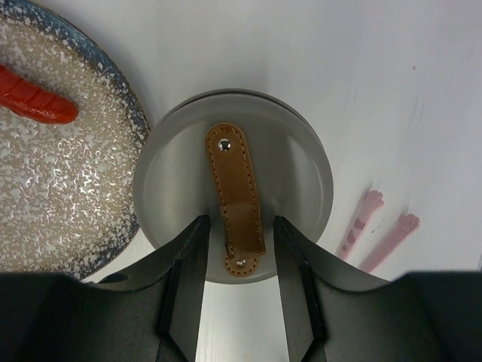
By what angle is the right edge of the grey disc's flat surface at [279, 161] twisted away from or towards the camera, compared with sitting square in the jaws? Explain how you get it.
Normal (right, down, forward): [0.11, 0.28, -0.95]
Line between the fingertips: [1.00, -0.01, -0.01]
Result: 7° away
